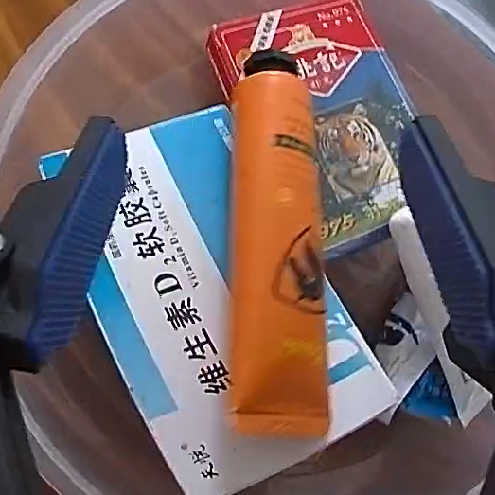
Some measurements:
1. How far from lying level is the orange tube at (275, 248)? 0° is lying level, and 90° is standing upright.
11 deg
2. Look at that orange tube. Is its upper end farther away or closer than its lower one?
farther away
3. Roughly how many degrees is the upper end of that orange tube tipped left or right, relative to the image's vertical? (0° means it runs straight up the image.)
1 deg left
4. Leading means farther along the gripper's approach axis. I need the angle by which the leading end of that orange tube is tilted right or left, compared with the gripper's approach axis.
0 deg
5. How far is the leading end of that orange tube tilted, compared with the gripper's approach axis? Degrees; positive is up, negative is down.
32
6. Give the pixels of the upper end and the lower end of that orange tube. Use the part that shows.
(271, 51) and (278, 440)
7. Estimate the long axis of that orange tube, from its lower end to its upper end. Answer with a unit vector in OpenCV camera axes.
[0.00, -0.96, 0.28]
